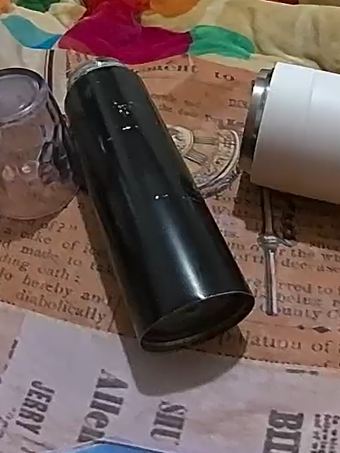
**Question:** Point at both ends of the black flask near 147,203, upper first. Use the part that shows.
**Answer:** 88,65 and 210,339

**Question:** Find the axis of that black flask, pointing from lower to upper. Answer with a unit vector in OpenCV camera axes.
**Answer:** x=-0.36, y=-0.77, z=0.52

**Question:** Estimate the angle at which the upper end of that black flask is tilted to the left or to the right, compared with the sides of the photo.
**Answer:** 24° left

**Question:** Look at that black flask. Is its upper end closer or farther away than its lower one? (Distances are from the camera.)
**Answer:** Farther away

